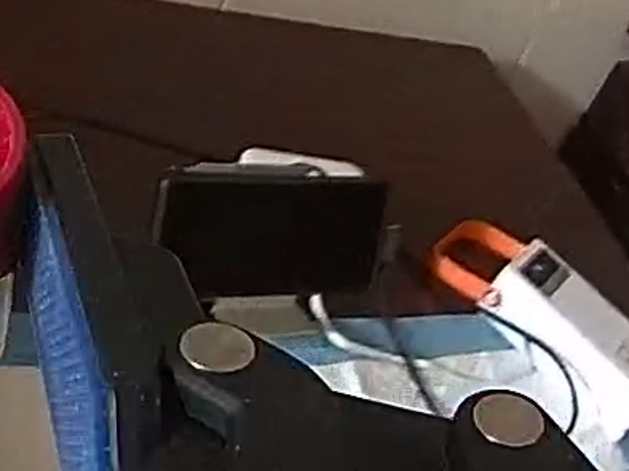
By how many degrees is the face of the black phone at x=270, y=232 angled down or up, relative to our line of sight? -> down by 23 deg
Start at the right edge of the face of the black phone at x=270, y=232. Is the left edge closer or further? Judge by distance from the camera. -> closer
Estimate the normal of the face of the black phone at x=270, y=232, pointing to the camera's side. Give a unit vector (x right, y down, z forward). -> [0.53, 0.34, -0.78]
